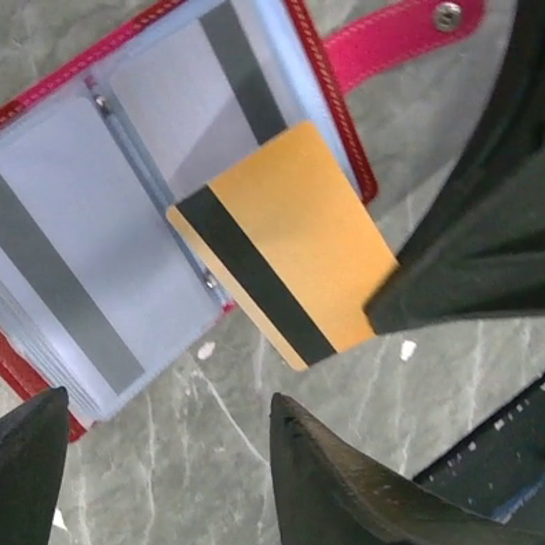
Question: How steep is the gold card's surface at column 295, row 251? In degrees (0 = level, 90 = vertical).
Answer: 27°.

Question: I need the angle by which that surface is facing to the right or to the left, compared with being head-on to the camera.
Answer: 13° right.

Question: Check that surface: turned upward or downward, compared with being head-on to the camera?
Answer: Down.

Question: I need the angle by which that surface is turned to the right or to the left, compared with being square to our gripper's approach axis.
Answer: 4° right.

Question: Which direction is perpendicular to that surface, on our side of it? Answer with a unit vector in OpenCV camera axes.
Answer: [0.16, 0.53, -0.83]

